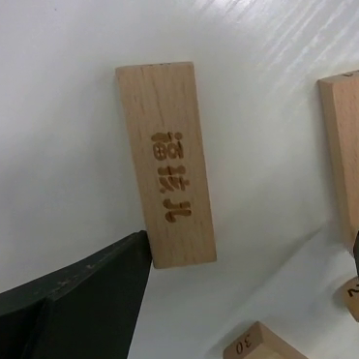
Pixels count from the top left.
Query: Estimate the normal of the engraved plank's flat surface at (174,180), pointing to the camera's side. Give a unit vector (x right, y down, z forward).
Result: (-0.05, 0.34, -0.94)
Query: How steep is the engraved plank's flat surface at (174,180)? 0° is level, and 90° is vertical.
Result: 0°
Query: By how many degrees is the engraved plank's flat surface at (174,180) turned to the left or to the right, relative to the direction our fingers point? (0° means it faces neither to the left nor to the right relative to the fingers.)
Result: Right by 10°
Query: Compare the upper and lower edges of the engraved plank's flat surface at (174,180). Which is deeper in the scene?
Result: Lower
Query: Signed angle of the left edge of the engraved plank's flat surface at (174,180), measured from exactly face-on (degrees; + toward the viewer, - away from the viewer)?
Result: -4
